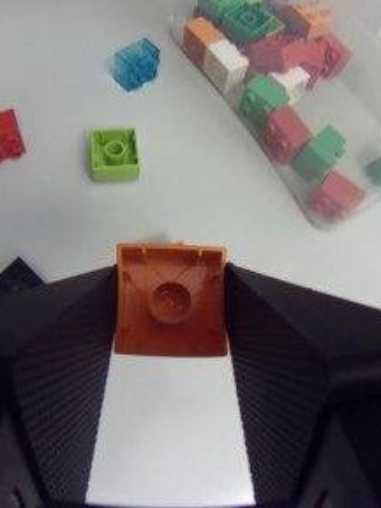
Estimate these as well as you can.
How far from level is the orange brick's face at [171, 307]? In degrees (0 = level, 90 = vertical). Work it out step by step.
Normal (right, down, forward): [0.03, -0.07, -1.00]
Up: [0.16, -0.31, -0.94]
Result: 16 deg

